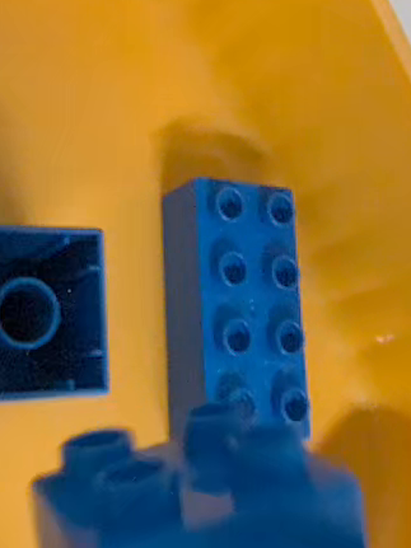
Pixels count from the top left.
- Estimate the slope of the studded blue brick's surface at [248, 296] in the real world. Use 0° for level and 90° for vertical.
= 12°.
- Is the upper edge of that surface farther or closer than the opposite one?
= Farther.
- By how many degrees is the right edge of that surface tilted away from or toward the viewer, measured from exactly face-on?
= Away by 22°.
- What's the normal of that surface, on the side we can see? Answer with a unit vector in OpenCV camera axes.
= (0.32, -0.16, -0.93)
